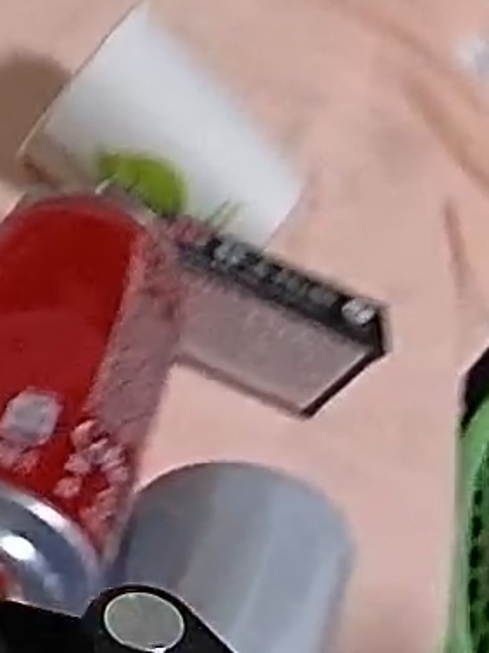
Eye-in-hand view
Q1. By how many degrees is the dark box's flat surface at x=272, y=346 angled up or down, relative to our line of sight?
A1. 51 degrees down

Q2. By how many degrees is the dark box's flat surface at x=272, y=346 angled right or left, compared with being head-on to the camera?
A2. 0 degrees

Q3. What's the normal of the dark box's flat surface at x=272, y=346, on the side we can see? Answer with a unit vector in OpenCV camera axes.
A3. [-0.01, 0.77, -0.64]

